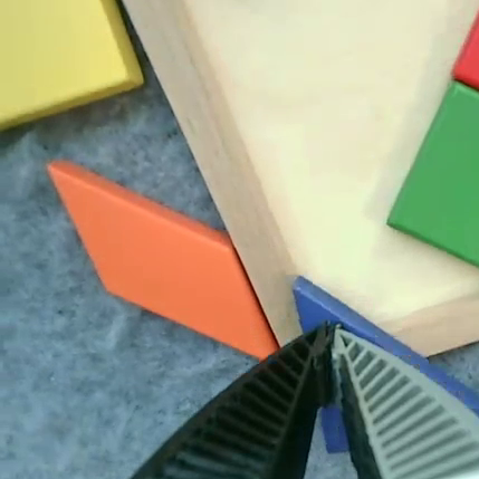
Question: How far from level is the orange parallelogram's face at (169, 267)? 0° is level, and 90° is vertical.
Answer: 0 deg

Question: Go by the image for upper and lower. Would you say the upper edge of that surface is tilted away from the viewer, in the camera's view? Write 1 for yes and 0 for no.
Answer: 0

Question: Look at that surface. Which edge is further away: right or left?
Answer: left

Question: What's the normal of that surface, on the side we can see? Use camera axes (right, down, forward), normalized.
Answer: (-0.27, 0.24, -0.93)

